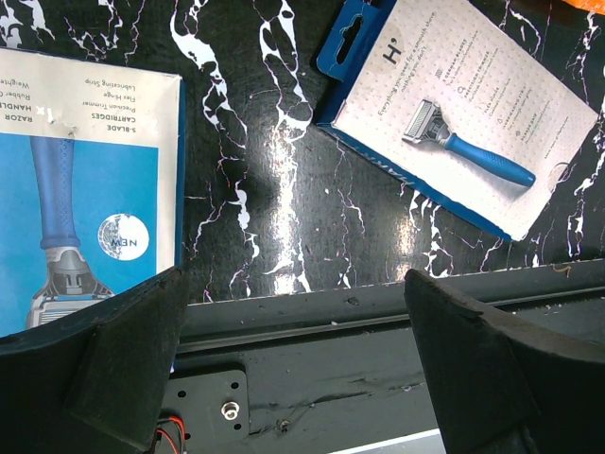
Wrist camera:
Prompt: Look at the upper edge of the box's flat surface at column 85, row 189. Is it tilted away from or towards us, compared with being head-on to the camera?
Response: towards

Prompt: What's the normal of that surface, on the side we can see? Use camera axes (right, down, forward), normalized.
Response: x=0.23, y=0.28, z=-0.93

